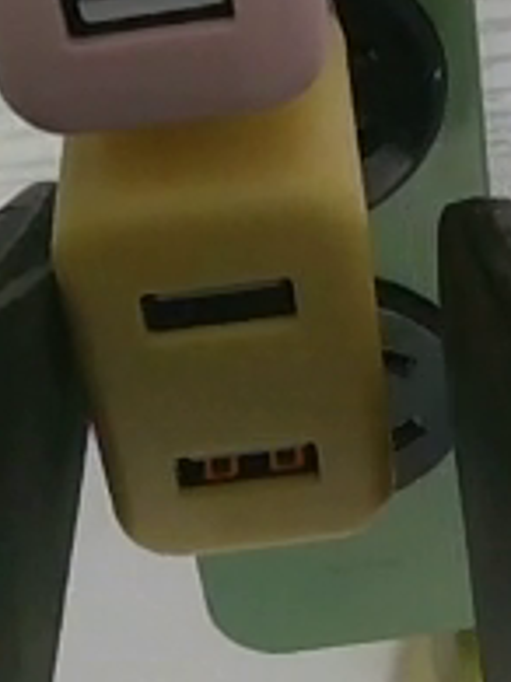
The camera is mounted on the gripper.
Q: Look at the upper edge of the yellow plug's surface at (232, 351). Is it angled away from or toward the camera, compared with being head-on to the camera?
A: Toward the camera.
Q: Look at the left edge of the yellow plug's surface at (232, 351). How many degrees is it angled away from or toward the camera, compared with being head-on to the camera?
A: 3° toward the camera.
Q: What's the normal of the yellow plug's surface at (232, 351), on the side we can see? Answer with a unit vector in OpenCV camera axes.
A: x=0.06, y=0.64, z=-0.77
